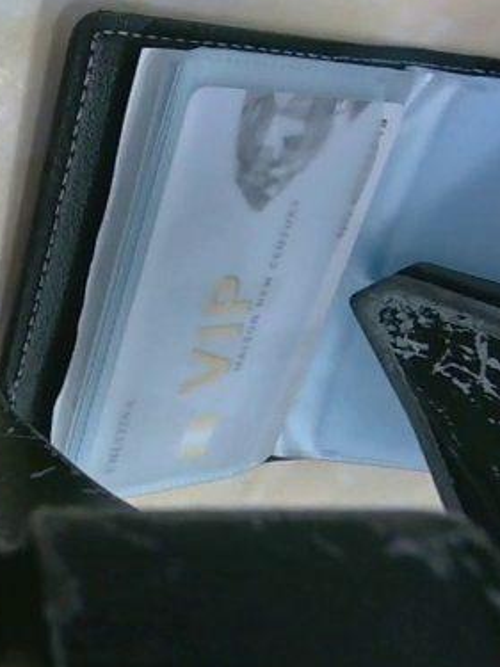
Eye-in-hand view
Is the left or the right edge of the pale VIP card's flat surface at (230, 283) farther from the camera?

the right edge

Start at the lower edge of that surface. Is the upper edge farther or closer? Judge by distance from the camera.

closer

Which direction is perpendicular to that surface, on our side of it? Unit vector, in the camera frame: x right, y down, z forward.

(0.63, 0.49, -0.60)

